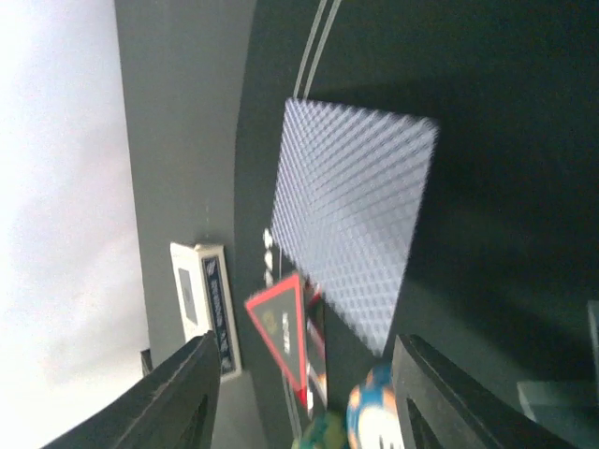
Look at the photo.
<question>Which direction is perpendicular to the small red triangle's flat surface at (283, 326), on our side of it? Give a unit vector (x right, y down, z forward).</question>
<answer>(-0.82, 0.16, -0.55)</answer>
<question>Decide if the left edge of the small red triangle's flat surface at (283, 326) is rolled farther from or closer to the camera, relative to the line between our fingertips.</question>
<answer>Farther from the camera</answer>
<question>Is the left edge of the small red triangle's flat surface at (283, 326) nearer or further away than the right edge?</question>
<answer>Further away</answer>
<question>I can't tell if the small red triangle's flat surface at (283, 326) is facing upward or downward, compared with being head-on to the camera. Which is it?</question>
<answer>Downward</answer>
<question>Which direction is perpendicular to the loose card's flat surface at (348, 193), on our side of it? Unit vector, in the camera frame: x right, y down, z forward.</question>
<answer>(-0.82, 0.15, -0.55)</answer>
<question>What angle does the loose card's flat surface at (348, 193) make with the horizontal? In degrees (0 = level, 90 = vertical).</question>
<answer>0°</answer>
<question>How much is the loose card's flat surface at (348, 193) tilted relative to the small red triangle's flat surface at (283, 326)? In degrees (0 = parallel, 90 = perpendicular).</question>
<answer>1°</answer>
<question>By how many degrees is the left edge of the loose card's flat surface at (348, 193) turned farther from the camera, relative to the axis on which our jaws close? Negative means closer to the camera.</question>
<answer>54</answer>
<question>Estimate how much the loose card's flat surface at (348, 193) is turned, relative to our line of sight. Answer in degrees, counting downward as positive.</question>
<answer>9</answer>
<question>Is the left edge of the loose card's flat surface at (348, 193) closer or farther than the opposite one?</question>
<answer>Farther</answer>
